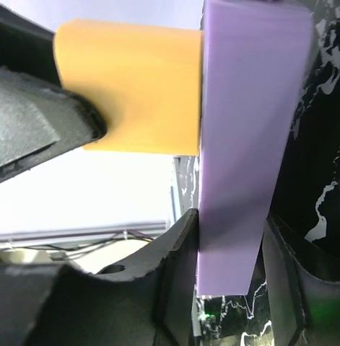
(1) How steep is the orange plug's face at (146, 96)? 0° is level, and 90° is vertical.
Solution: 76°
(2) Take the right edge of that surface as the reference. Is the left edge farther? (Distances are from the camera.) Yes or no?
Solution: yes
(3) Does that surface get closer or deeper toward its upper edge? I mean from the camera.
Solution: closer
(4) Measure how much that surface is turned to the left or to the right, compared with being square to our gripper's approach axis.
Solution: right by 2°
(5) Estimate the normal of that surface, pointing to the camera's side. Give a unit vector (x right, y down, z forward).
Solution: (-0.14, 0.57, -0.81)
